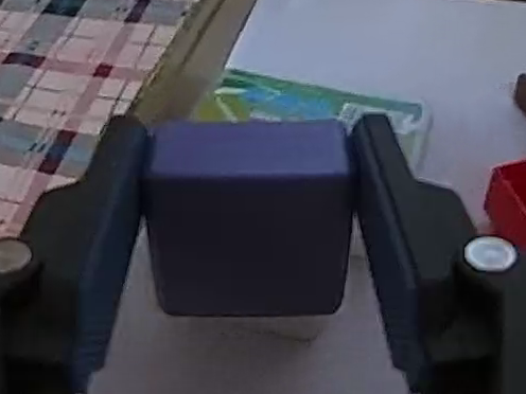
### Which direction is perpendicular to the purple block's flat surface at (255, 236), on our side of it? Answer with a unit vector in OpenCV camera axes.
[-0.01, 0.69, -0.72]

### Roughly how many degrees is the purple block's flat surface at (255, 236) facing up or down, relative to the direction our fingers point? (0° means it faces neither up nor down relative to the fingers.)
8° down

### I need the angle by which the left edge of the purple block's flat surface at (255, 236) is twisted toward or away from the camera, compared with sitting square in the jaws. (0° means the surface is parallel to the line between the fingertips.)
2° away

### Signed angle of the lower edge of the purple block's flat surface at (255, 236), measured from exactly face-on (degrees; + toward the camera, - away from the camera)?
-47

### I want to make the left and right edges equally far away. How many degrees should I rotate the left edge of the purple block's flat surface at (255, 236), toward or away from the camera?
turn it 1° toward the camera

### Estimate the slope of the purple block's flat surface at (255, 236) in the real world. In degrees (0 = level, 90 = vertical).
87°

